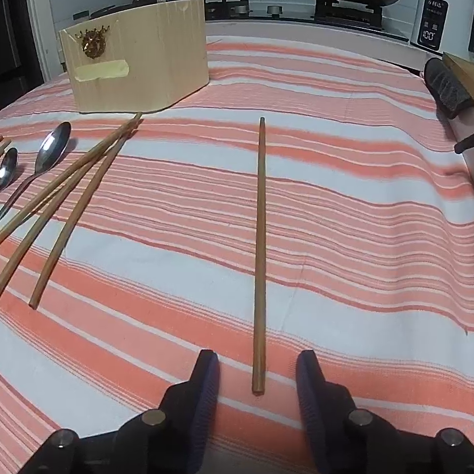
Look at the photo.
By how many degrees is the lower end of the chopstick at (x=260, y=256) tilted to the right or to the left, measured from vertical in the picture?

1° to the left

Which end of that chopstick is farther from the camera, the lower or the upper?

The upper end

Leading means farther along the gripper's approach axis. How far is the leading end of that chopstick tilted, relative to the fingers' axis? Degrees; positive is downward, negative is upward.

-38

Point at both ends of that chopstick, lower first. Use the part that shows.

(x=258, y=395) and (x=262, y=117)

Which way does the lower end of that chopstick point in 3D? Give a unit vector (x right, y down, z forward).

(-0.06, 0.71, -0.70)

